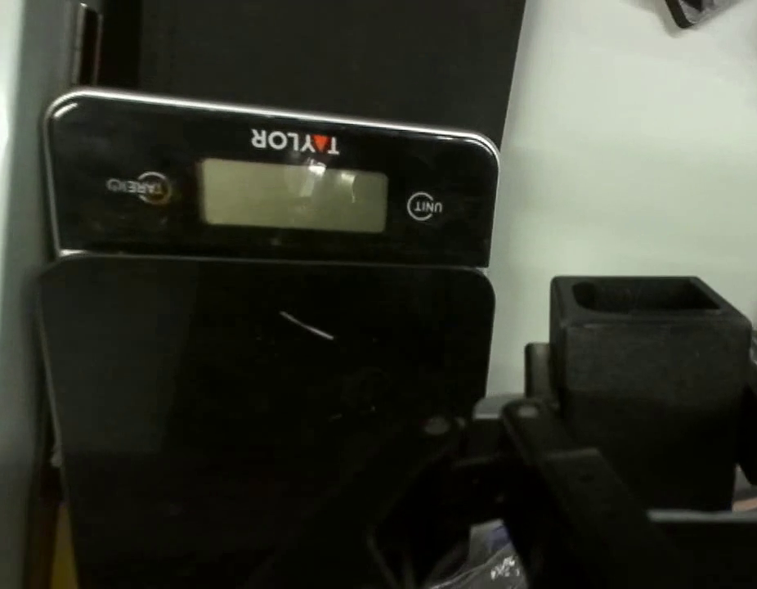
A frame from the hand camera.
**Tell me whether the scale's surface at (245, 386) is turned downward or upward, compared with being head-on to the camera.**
down

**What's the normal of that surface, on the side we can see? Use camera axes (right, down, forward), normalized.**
(-0.02, 0.28, -0.96)

